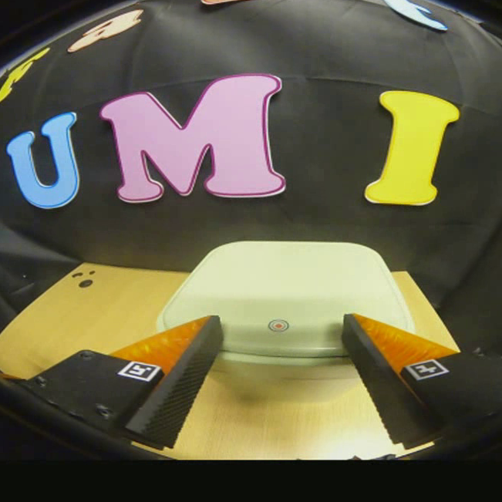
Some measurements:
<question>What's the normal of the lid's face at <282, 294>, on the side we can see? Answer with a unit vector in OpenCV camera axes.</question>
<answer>x=-0.06, y=-0.89, z=-0.45</answer>
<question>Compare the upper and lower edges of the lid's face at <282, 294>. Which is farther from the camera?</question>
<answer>The upper edge.</answer>
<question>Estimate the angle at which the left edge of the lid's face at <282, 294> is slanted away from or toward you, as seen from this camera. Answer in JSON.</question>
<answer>{"direction": "away", "degrees": 1}</answer>
